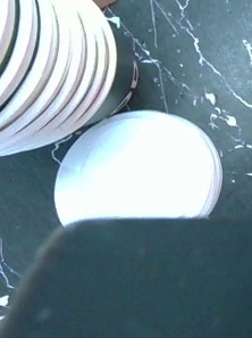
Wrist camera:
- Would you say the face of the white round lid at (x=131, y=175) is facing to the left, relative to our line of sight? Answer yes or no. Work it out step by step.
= Normal (right, down, forward): [-0.27, -0.03, -0.96]
Result: Yes
